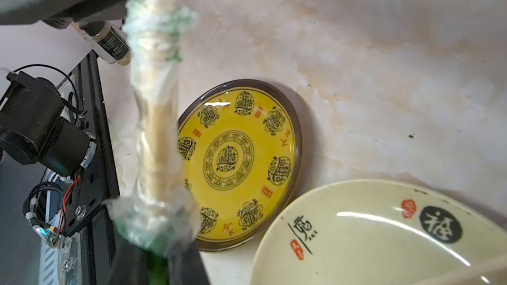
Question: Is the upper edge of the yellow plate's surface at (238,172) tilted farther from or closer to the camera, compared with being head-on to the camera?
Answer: farther

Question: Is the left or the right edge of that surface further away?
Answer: left

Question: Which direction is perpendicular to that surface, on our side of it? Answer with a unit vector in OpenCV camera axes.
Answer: x=-0.48, y=-0.45, z=-0.75

